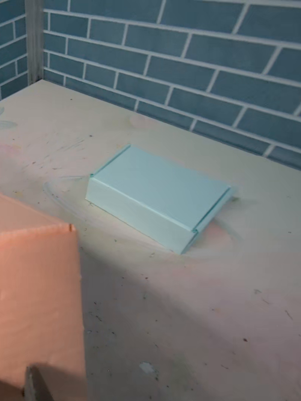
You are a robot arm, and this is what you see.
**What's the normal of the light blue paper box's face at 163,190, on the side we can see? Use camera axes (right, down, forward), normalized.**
[0.26, -0.71, -0.65]

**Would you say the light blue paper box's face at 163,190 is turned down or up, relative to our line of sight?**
up

